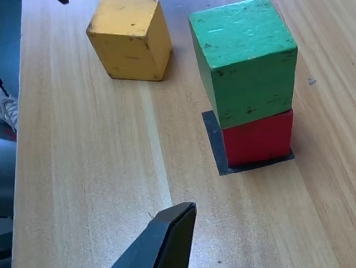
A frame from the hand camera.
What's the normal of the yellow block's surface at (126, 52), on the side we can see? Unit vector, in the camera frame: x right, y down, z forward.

(-0.21, 0.76, -0.62)

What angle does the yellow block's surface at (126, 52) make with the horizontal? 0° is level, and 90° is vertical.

88 degrees

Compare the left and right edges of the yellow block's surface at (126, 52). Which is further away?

Left

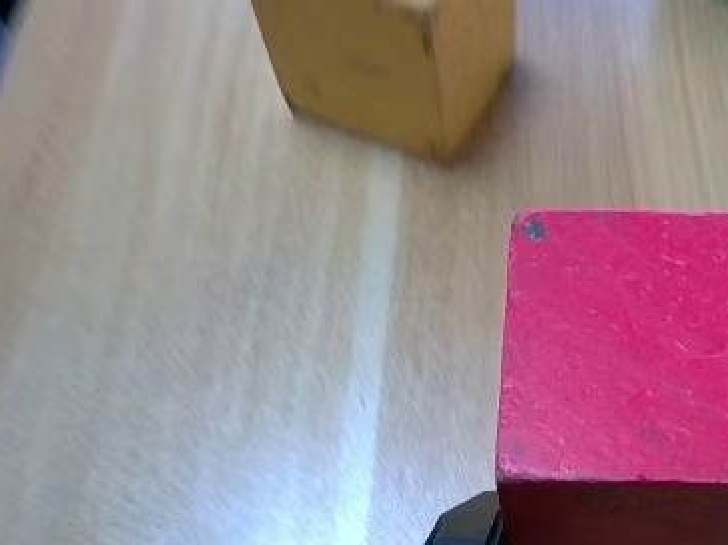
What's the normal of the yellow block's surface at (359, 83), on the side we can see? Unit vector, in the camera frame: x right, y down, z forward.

(-0.45, 0.73, -0.51)

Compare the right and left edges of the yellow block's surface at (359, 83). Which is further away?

Left

